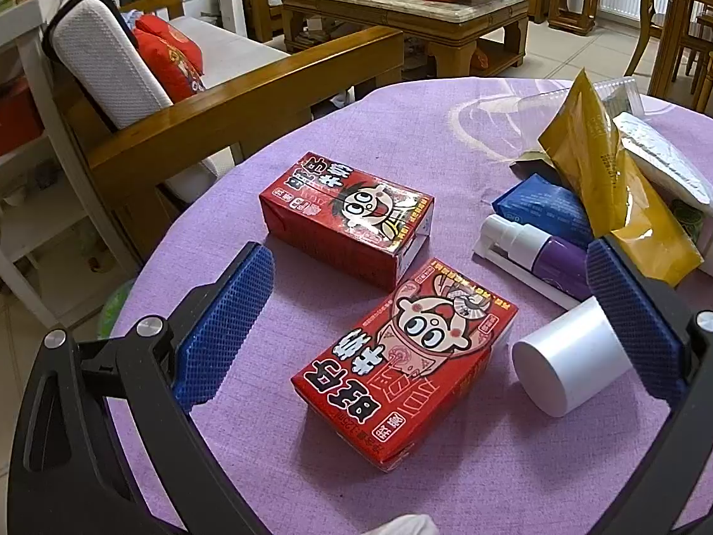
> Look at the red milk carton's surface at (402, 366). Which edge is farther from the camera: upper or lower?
upper
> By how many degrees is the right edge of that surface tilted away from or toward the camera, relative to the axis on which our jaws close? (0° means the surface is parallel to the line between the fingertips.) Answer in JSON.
{"direction": "away", "degrees": 1}
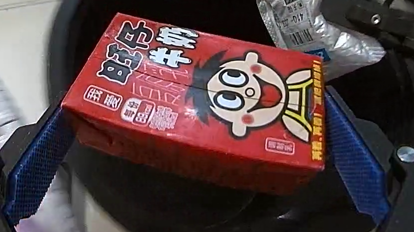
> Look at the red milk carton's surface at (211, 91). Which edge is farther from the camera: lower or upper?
upper
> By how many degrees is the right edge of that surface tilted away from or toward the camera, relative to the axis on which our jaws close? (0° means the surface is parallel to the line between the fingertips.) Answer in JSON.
{"direction": "away", "degrees": 4}
